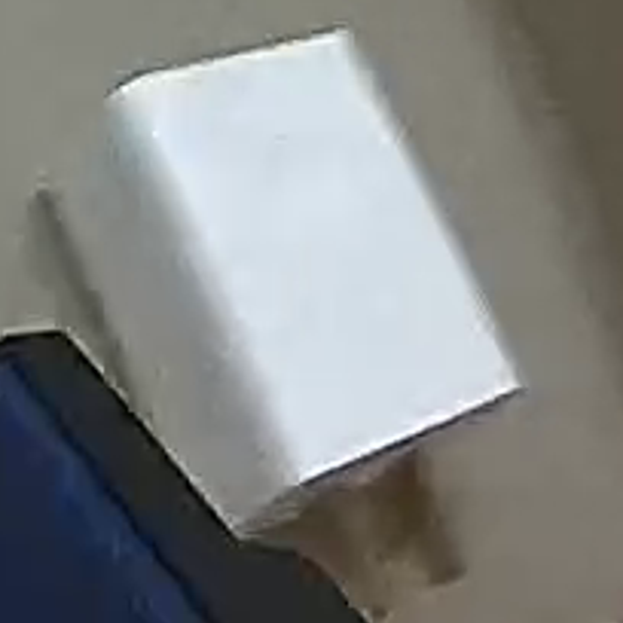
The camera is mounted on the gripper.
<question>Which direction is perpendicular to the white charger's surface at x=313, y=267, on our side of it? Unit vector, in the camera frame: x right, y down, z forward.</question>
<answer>[0.54, -0.45, -0.71]</answer>
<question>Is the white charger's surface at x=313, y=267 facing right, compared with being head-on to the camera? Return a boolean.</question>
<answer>true</answer>
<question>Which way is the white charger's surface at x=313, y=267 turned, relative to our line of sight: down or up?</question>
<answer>up</answer>
